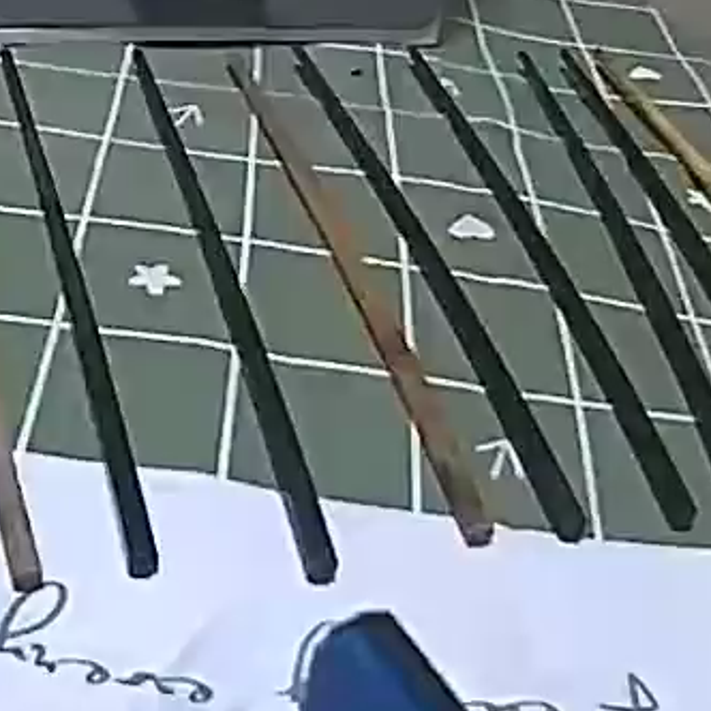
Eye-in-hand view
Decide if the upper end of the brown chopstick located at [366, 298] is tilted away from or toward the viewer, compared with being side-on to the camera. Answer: Away
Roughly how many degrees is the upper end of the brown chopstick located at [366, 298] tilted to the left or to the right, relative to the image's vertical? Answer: 28 degrees left
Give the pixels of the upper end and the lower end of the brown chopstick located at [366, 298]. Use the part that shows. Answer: [232, 60] and [485, 542]
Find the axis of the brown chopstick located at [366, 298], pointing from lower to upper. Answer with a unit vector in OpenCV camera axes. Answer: x=-0.32, y=-0.64, z=0.70
